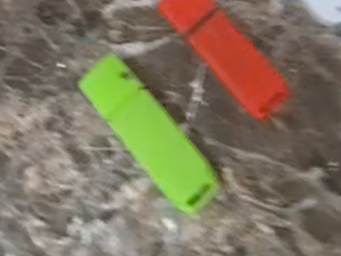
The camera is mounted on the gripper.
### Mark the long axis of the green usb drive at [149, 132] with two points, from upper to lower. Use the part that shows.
[96, 64] and [206, 205]

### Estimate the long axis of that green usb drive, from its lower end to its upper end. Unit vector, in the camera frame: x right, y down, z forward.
[-0.65, -0.76, 0.07]

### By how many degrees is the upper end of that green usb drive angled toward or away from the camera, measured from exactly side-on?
5° away.

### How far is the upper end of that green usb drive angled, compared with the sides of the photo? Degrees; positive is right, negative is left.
-38

